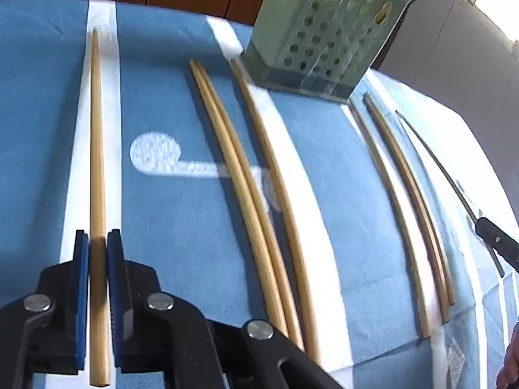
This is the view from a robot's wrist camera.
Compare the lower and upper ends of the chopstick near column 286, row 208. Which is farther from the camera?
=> the upper end
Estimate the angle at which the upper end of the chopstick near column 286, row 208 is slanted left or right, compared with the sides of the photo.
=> 15 degrees left
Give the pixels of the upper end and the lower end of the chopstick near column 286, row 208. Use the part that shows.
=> column 231, row 60 and column 313, row 362
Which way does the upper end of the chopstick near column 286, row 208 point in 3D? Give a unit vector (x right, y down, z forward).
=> (-0.23, -0.83, 0.51)
